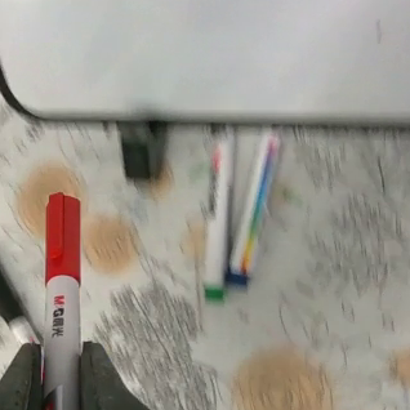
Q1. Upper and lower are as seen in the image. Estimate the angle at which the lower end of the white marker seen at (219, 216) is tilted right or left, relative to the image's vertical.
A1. left by 4°

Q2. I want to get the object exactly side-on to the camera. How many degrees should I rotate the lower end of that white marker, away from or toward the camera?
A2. turn it away from the camera by 7°

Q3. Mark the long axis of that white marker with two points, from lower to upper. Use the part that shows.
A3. (212, 301) and (225, 128)

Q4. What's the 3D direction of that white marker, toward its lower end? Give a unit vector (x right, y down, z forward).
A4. [-0.06, 0.99, -0.13]

